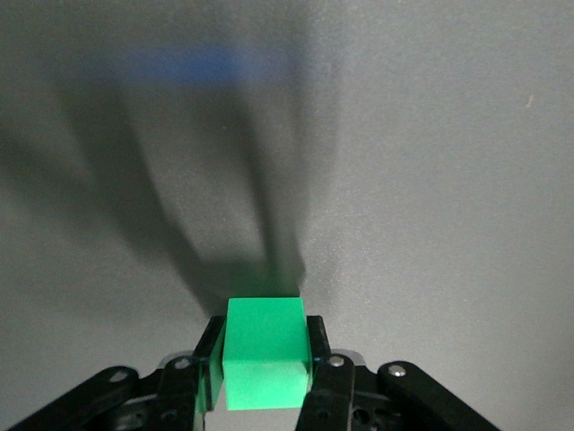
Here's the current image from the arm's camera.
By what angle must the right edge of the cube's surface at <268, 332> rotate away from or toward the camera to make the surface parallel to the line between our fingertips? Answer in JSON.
{"turn": "toward", "degrees": 5}
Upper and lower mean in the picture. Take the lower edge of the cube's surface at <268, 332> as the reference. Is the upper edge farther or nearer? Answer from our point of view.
Farther.
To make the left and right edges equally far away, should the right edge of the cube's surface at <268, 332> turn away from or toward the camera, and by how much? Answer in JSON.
{"turn": "toward", "degrees": 2}
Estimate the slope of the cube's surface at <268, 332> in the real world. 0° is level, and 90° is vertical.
89 degrees.
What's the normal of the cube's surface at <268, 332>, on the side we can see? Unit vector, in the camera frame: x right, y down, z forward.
[0.06, -0.85, -0.52]
